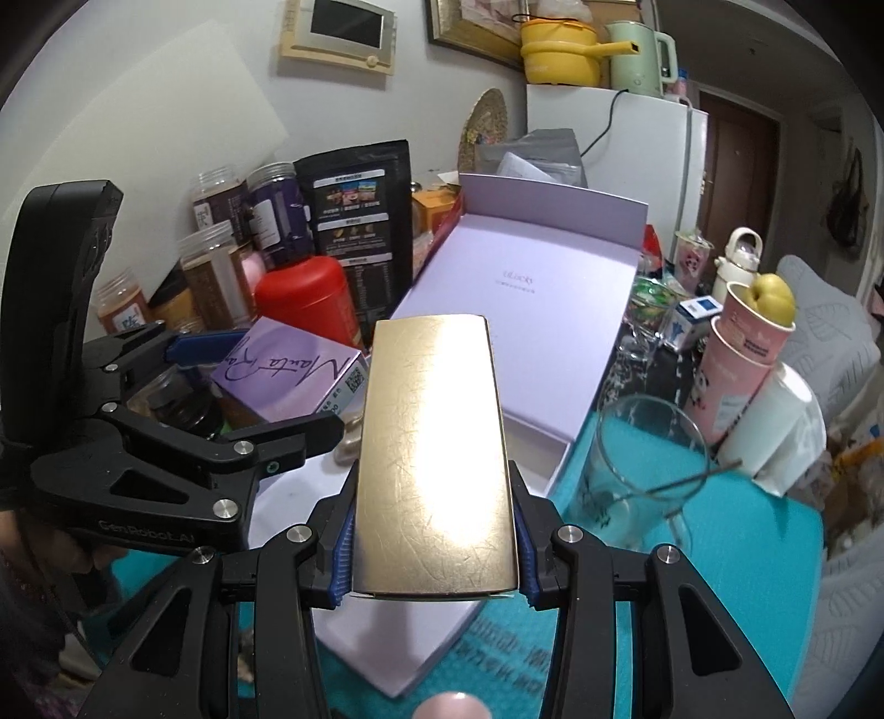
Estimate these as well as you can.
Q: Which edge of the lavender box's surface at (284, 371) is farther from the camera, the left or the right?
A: Left
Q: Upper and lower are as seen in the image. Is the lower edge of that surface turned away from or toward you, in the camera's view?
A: Toward
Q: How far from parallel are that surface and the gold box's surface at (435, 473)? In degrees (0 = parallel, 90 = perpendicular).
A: 8°
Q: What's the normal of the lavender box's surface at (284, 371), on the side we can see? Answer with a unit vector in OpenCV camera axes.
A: [-0.19, -0.63, -0.75]
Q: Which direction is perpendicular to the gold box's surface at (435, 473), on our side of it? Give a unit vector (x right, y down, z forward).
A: [-0.06, -0.60, -0.80]
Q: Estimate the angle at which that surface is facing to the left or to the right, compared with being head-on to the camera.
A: 4° left
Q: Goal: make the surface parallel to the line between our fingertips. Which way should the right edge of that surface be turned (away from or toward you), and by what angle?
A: Turn it 4° away from me
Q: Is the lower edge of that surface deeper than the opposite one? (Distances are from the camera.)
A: Nope
